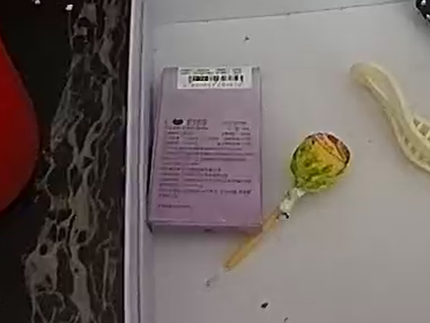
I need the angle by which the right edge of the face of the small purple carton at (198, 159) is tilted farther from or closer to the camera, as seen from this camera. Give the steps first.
Normal (right, down, forward): [-0.01, -0.47, -0.89]
Result: 2 degrees closer.
